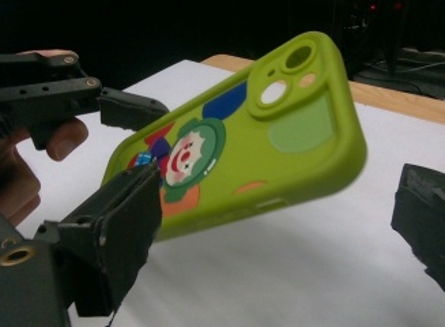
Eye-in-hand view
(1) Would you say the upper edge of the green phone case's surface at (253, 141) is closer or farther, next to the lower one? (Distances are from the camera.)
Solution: Farther
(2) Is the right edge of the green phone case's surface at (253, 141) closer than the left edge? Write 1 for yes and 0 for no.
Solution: 1
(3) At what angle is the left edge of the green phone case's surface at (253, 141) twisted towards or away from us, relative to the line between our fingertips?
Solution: 37° away
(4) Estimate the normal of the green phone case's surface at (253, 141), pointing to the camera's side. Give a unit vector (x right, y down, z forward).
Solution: x=-0.64, y=-0.47, z=-0.61
